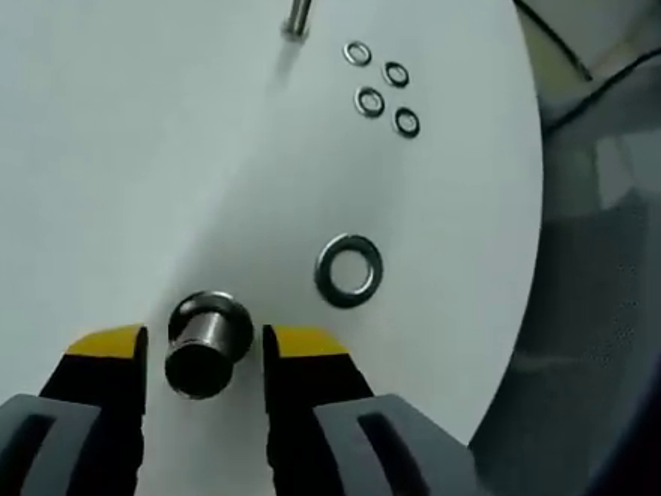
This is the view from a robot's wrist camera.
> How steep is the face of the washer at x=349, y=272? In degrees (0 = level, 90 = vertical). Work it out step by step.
Normal (right, down, forward): [0.30, -0.06, -0.95]
Up: [0.31, -0.05, -0.95]
Result: 0°
